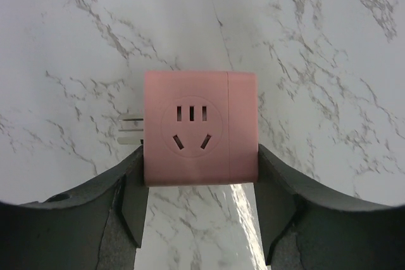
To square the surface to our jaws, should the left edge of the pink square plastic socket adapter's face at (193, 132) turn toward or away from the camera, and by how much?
Turn it 5 degrees away from the camera
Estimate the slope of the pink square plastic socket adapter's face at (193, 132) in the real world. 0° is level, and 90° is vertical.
6 degrees
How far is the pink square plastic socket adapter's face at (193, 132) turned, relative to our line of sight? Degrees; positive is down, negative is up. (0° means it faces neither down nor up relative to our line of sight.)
-1
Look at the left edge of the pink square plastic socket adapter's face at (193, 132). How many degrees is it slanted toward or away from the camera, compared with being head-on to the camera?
2 degrees toward the camera
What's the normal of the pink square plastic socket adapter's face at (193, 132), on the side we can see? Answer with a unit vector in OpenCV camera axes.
x=0.07, y=-0.02, z=-1.00
